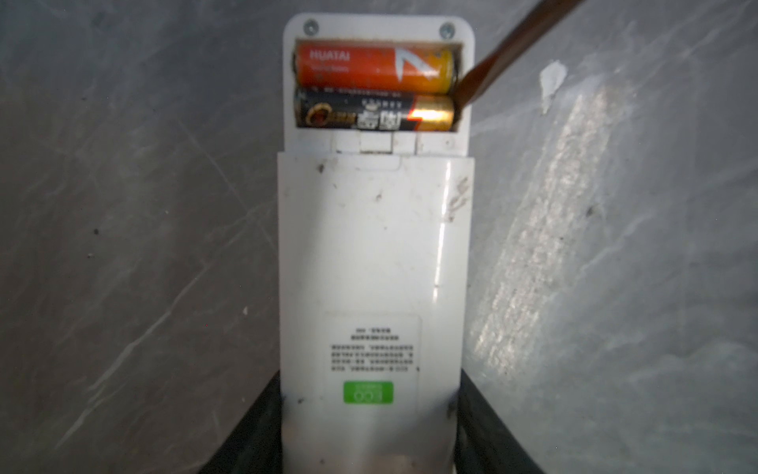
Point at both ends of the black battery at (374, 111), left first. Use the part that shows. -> (294, 108) and (454, 113)
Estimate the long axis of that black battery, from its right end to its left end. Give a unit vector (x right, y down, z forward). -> x=-1.00, y=-0.02, z=-0.04
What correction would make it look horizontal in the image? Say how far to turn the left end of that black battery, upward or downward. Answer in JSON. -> {"turn": "down", "degrees": 2}
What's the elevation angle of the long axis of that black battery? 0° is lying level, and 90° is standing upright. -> 8°
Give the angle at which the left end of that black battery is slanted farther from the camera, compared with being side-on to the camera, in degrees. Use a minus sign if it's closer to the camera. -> -1
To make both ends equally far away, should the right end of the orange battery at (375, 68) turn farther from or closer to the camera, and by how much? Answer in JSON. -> {"turn": "closer", "degrees": 2}
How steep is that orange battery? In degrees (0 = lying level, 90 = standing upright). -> 9°
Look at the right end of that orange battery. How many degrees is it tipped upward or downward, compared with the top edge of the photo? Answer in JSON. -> {"direction": "down", "degrees": 3}
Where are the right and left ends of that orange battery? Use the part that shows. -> (456, 72) and (294, 64)
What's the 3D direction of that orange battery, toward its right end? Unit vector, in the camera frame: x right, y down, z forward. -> x=1.00, y=0.03, z=0.06
